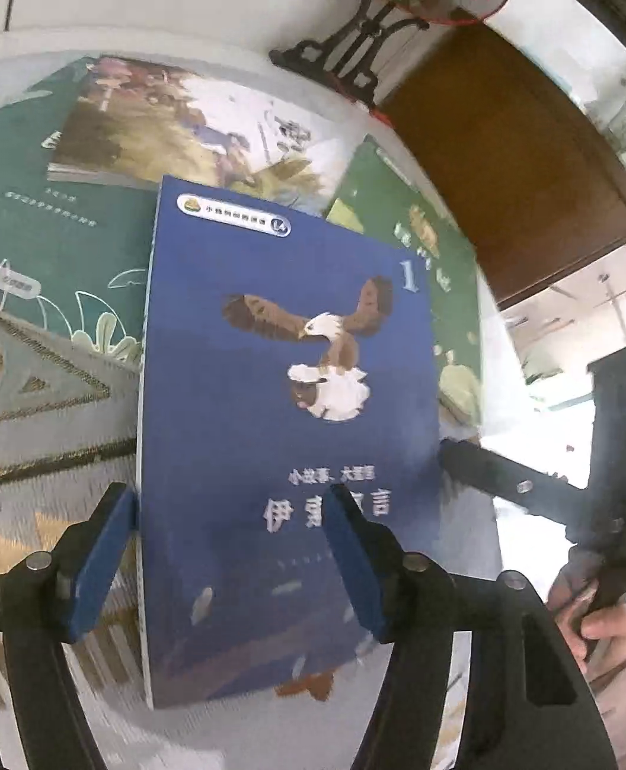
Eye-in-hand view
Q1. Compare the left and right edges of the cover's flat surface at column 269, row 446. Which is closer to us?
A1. Left.

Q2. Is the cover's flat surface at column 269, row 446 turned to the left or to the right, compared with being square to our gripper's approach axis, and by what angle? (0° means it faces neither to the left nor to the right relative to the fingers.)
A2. Right by 22°.

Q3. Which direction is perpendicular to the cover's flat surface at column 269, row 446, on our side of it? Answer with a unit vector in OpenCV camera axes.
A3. x=0.56, y=-0.20, z=-0.80

